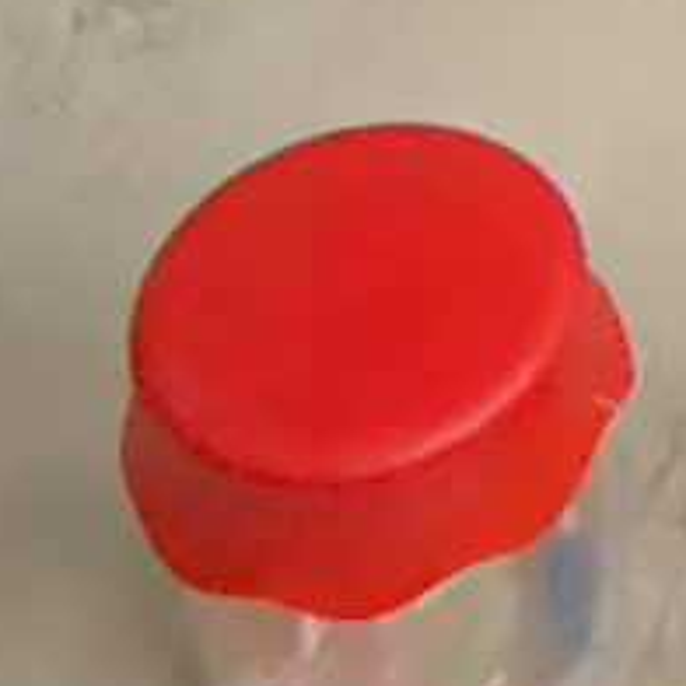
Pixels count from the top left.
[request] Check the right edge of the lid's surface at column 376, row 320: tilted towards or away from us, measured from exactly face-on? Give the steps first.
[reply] Normal (right, down, forward): [-0.13, -0.58, -0.81]
Result: towards
